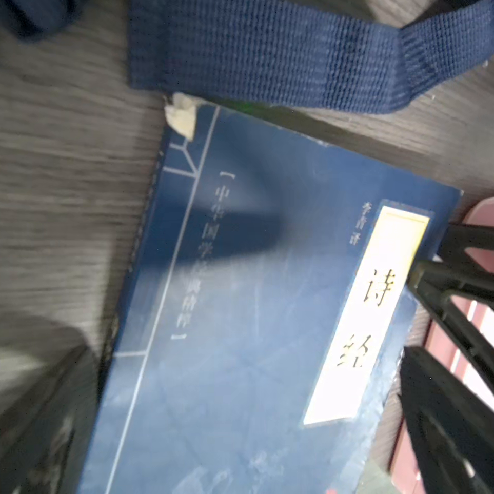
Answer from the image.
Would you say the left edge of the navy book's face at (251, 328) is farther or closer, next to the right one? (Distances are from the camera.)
Closer.
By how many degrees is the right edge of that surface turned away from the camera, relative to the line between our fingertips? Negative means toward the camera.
27
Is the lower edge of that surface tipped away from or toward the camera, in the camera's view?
Away.
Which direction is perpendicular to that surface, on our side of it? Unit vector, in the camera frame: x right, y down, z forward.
x=0.47, y=0.40, z=-0.79
